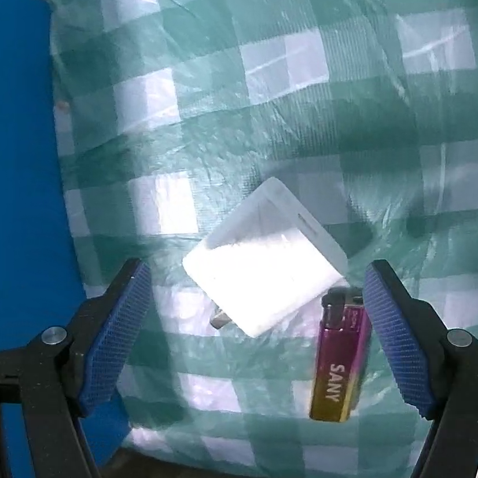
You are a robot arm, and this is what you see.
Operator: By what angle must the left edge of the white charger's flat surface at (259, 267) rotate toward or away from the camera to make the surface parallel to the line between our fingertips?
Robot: turn it 15° toward the camera
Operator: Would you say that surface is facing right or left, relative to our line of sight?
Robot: left
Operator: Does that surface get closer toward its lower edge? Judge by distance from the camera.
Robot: no
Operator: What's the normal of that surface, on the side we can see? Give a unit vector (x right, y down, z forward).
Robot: [-0.29, 0.32, -0.90]
